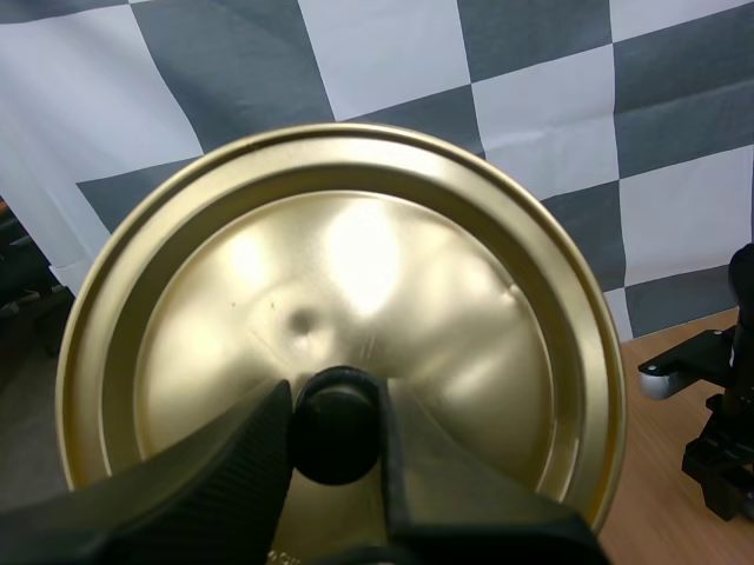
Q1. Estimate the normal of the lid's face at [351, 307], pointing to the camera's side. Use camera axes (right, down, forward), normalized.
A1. (-0.06, -0.04, -1.00)

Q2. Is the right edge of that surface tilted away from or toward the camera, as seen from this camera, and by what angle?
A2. toward by 6 deg

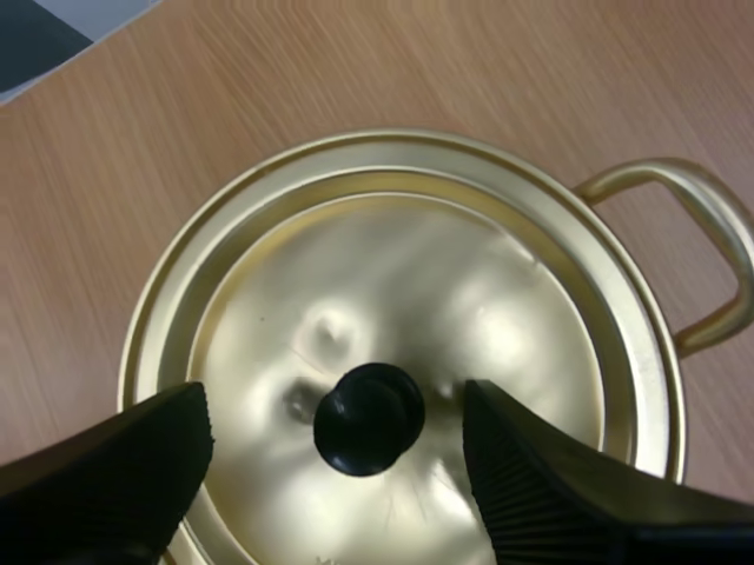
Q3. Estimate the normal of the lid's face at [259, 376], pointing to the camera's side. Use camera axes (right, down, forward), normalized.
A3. (-0.19, -0.05, -0.98)

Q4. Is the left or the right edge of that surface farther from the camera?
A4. left

